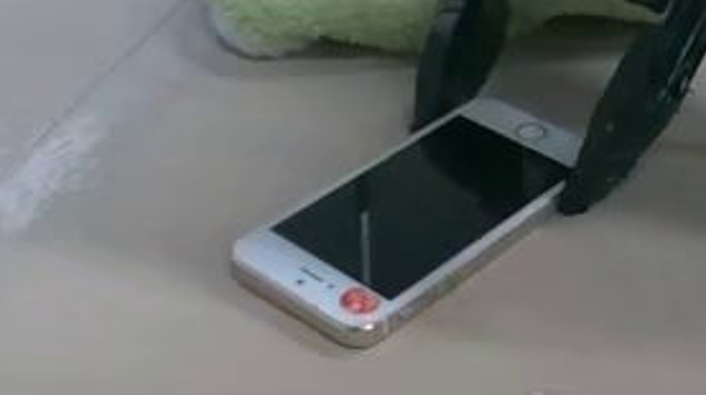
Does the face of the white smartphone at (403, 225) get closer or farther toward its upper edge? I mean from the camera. farther
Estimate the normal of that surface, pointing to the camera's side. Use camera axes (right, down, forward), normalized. x=-0.07, y=-0.82, z=-0.57
